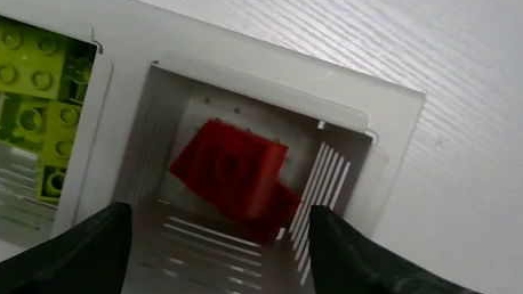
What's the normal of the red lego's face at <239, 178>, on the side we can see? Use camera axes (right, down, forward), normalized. (-0.34, -0.09, -0.93)
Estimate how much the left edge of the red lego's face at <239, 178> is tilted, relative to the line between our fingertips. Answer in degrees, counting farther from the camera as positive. 23
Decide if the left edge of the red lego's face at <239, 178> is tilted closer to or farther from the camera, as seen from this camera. farther
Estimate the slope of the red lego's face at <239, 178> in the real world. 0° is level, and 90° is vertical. 23°
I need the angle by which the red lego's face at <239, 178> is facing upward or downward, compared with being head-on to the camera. 2° up
